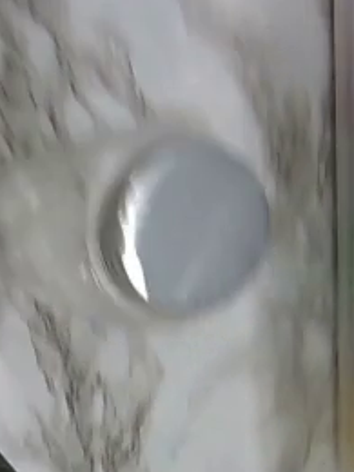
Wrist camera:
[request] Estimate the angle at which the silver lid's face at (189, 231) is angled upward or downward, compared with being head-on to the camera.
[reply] 0°
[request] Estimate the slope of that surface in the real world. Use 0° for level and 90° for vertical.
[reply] 2°
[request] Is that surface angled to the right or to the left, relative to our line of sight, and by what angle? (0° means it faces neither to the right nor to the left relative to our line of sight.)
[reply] Right by 27°
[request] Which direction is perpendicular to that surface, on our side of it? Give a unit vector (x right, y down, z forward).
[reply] [0.45, 0.01, -0.90]
